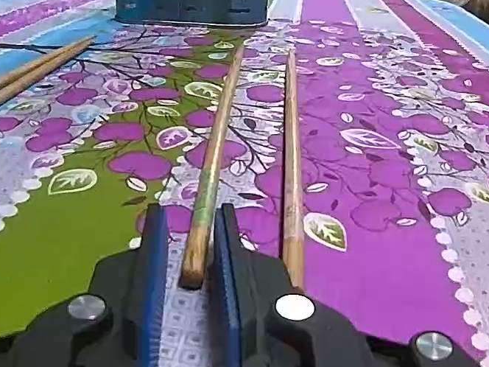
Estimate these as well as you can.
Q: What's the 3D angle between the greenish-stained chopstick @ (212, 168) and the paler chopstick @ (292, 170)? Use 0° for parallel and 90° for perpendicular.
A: 3°.
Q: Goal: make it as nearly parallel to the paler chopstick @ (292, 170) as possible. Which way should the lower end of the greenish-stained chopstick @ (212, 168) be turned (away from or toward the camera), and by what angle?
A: 0°.
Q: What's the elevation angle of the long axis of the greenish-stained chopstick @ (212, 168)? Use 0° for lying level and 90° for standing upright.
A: 0°.
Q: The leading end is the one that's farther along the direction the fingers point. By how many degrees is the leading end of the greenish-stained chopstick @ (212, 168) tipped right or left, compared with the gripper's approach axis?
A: 8° right.
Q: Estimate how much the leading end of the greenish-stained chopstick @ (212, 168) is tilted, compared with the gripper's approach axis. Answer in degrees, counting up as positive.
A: 8
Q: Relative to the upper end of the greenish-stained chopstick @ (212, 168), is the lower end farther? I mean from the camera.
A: Nope.
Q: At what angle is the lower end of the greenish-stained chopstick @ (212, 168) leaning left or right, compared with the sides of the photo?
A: 12° left.
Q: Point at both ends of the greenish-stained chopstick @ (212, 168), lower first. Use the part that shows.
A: (186, 289) and (237, 46)
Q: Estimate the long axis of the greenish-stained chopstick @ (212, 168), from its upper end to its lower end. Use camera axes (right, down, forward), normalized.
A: x=-0.04, y=0.52, z=-0.85
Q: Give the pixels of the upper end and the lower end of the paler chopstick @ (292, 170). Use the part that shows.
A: (288, 47) and (290, 293)
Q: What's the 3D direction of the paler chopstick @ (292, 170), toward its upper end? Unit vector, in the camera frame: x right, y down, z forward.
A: x=0.09, y=-0.51, z=0.86
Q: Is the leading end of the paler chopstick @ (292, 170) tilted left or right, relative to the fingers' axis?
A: Right.
